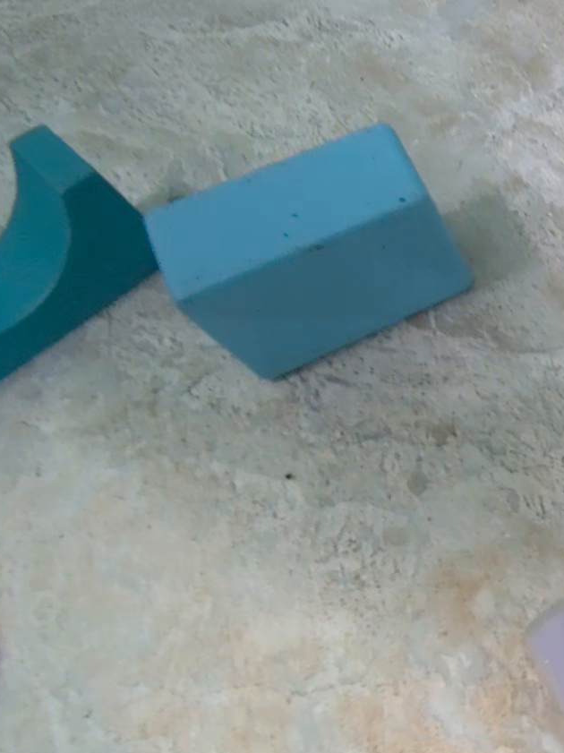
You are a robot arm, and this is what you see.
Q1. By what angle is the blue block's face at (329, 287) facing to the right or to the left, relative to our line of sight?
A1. Right by 3°.

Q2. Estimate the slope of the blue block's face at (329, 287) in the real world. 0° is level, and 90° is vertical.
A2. 70°.

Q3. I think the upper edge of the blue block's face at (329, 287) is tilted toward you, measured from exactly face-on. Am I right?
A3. Yep.

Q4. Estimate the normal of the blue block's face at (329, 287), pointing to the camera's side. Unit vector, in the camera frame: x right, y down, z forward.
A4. x=0.02, y=0.57, z=-0.82

